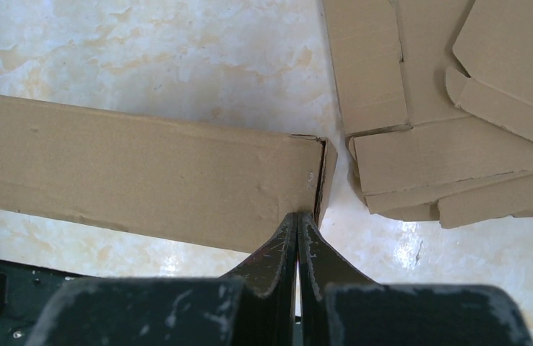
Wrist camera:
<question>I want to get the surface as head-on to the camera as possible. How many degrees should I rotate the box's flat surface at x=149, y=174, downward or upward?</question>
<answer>Turn it down by 1°</answer>
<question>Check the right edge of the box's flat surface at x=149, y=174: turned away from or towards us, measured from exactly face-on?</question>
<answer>Towards</answer>
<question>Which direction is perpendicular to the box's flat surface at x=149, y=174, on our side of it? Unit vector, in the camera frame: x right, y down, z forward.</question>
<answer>(-0.22, -0.01, -0.97)</answer>
